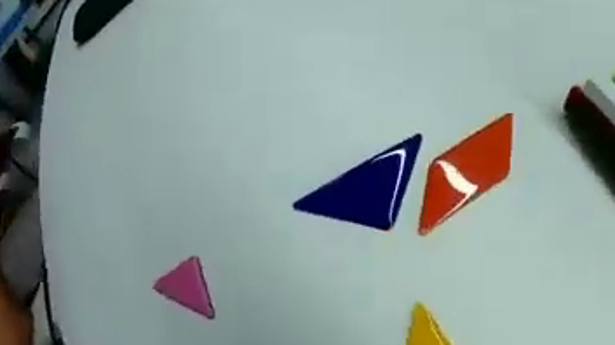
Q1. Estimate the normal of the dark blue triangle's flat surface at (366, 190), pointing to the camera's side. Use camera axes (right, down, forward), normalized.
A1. (-0.33, -0.43, -0.84)

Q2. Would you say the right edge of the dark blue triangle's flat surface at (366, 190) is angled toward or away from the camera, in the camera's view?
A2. Toward.

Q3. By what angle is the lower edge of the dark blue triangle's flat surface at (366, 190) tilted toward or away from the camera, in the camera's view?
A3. Toward by 24 deg.

